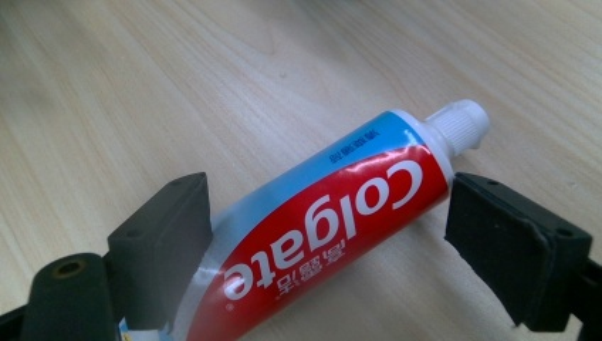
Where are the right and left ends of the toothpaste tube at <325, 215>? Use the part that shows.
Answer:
<476, 102> and <169, 331>
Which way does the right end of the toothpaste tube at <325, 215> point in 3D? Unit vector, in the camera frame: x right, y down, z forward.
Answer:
[0.81, -0.59, 0.05]
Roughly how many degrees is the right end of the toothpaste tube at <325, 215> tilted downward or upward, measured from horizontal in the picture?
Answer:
37° up
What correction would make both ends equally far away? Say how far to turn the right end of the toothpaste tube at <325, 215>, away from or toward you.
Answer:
turn it 2° toward me
